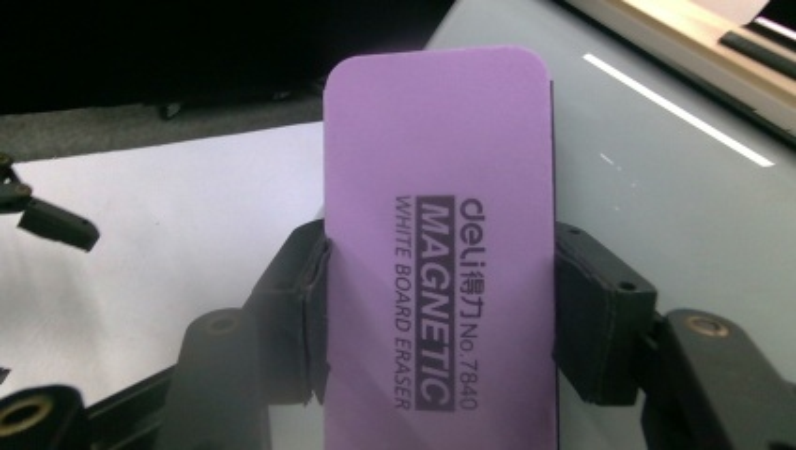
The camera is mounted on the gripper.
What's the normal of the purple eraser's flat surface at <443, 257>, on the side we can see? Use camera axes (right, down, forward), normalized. [-0.13, -0.01, -0.99]
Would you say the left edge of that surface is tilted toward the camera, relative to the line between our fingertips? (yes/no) no
